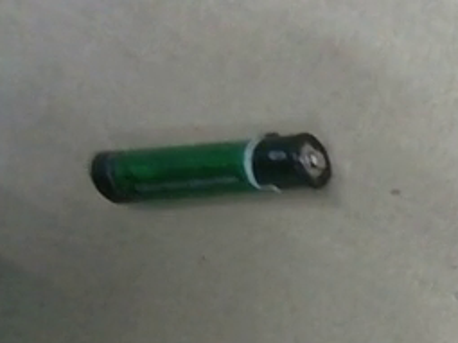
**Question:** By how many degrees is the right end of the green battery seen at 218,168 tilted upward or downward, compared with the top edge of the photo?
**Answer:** 5 degrees up.

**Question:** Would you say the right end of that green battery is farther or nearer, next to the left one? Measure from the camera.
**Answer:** Nearer.

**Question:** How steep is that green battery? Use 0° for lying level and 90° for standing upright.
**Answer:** 0 degrees.

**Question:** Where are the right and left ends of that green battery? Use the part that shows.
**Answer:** 329,157 and 92,180

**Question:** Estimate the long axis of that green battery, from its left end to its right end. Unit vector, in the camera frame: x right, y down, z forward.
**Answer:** (0.77, -0.15, -0.61)

